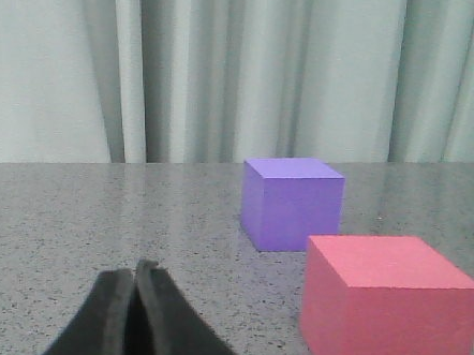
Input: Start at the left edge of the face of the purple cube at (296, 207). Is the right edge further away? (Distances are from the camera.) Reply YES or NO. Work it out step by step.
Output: Normal (right, down, forward): x=0.21, y=0.29, z=-0.93
Result: YES
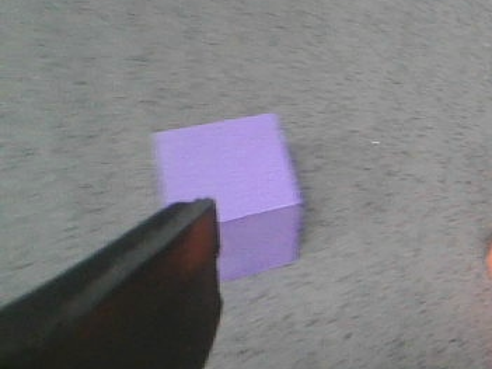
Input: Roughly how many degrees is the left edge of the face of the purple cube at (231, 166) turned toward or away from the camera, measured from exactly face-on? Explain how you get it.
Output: Normal (right, down, forward): x=-0.05, y=-0.58, z=-0.81
Result: Away by 5°
